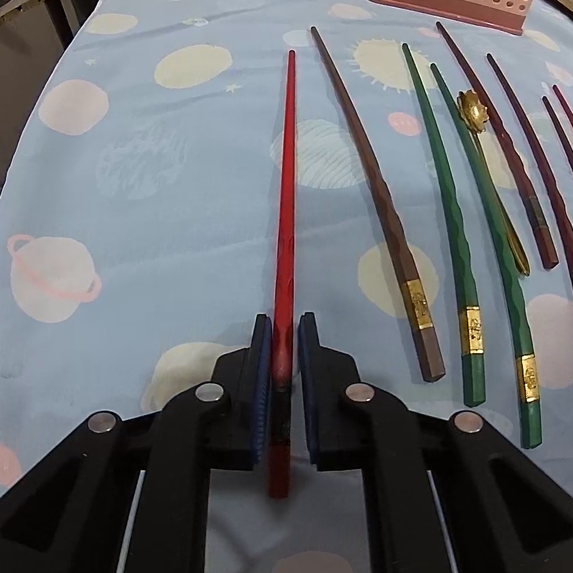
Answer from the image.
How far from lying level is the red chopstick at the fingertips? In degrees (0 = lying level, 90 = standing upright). 4 degrees
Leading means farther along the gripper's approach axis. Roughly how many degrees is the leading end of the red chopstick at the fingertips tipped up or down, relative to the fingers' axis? 41 degrees up
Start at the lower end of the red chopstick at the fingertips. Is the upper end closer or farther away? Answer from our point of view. farther away
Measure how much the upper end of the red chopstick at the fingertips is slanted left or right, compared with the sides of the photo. 2 degrees right
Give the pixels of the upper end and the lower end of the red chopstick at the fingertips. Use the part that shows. column 292, row 50 and column 277, row 498
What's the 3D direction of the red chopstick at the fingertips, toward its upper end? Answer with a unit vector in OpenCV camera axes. (0.03, -0.90, 0.43)
